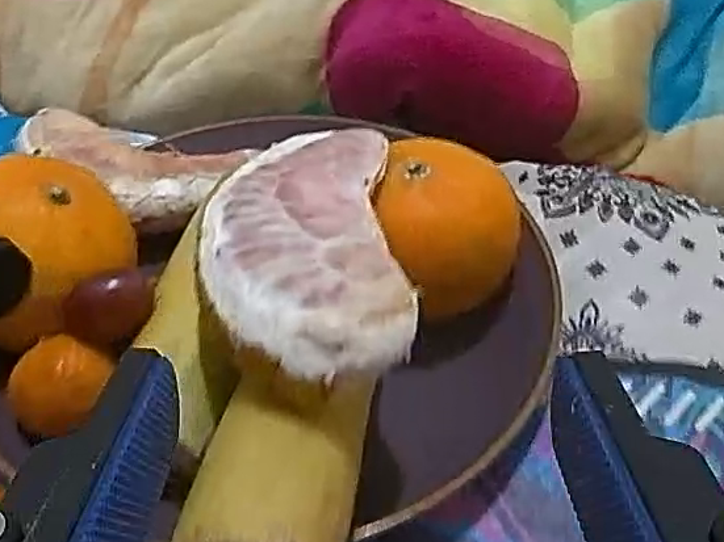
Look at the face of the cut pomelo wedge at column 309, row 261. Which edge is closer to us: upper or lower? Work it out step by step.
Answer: Normal (right, down, forward): (-0.01, -0.80, -0.59)
Result: The lower edge.
